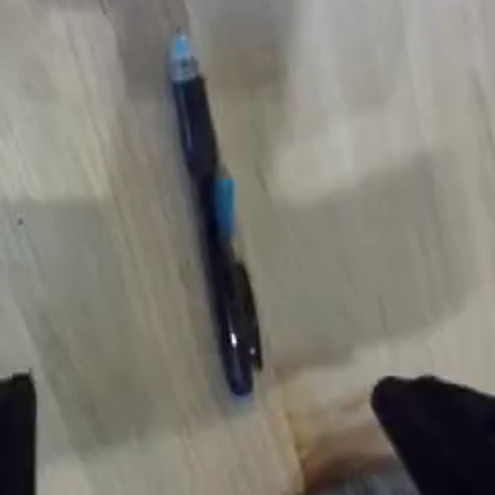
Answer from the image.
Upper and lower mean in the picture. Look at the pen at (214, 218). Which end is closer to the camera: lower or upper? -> Upper
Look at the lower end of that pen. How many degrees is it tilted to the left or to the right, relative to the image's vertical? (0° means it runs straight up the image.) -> 11° right
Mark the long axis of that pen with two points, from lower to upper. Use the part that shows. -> (249, 395) and (177, 32)
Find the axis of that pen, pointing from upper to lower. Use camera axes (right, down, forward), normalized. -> x=0.18, y=0.92, z=0.34
